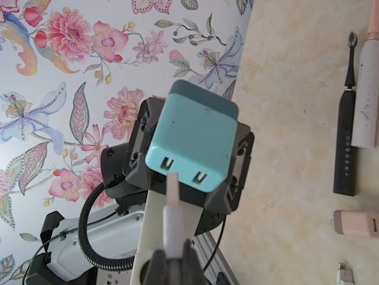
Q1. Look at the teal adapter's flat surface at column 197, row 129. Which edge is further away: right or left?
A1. Right.

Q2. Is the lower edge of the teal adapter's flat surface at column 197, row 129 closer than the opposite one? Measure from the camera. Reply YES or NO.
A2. YES

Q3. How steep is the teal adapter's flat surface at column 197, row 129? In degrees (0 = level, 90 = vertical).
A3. 82°.

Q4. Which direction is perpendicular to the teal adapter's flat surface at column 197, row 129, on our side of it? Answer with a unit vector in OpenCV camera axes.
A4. x=0.21, y=-0.31, z=-0.93

